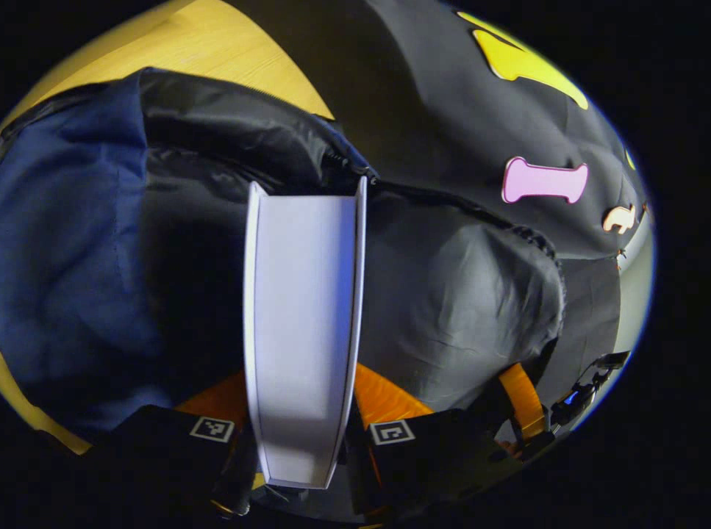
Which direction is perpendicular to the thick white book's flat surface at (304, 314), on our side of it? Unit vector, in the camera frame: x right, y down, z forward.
(0.15, -0.06, -0.99)

